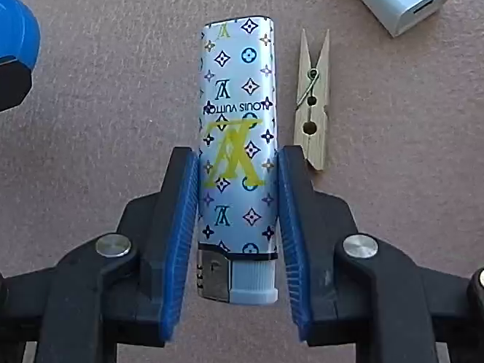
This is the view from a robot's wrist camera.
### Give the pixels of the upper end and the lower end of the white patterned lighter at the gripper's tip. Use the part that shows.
column 235, row 16 and column 237, row 304

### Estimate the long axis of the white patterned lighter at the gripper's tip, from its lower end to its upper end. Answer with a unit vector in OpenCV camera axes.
[-0.01, -1.00, 0.09]

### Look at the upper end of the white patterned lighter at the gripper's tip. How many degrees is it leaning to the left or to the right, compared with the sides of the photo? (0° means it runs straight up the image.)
0 deg

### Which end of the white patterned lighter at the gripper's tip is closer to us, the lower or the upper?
the lower end

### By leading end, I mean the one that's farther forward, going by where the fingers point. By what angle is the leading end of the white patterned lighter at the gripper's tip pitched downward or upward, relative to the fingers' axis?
upward by 53 deg

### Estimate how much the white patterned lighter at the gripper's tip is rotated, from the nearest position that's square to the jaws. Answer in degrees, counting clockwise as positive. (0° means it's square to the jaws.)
-1

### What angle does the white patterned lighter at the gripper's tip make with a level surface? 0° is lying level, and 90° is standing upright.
4 deg

